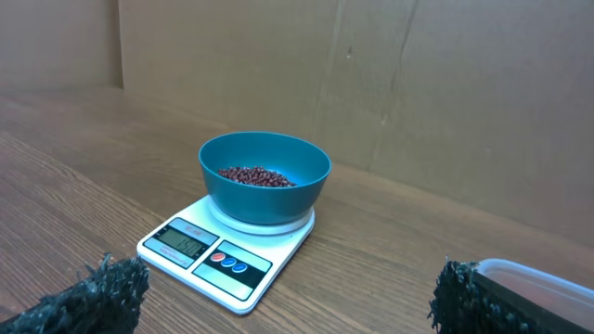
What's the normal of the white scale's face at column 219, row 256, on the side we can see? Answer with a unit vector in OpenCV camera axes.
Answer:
x=0.09, y=-0.86, z=-0.51
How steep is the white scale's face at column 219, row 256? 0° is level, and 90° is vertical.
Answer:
6°
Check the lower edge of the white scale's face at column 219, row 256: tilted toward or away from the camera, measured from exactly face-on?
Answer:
toward
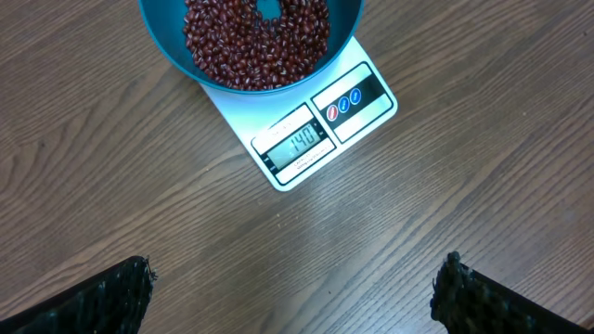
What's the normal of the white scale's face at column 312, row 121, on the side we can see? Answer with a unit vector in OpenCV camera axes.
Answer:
x=0.07, y=0.05, z=-1.00
